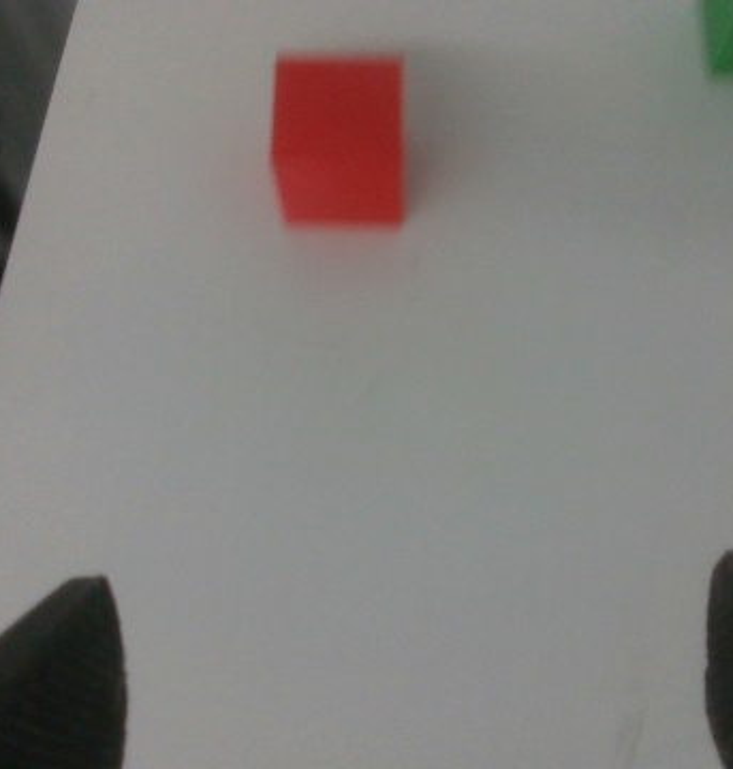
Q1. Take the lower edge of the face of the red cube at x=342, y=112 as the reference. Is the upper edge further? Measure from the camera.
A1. yes

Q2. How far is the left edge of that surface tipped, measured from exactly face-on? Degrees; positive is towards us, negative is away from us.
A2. -4

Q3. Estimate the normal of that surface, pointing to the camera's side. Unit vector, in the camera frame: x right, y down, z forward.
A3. [-0.04, -0.31, -0.95]

